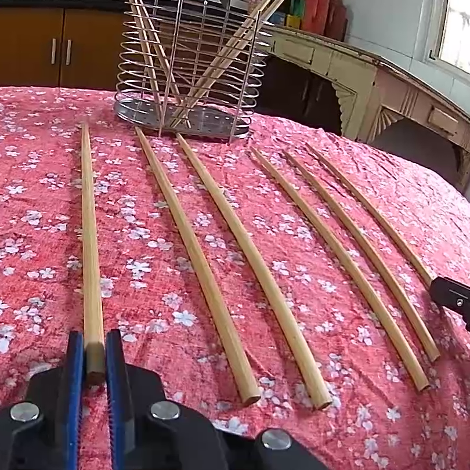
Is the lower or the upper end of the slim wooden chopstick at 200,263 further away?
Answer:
the upper end
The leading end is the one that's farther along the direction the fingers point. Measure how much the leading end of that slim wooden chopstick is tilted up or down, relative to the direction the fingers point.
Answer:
25° up
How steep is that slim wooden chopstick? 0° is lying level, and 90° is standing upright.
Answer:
0°
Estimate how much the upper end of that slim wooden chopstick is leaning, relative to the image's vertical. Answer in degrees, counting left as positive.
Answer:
23
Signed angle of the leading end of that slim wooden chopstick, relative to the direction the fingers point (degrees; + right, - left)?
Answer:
-4
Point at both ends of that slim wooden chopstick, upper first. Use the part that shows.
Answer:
136,127 and 252,403
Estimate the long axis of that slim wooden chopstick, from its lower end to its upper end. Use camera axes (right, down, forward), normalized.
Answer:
[-0.36, -0.61, 0.71]
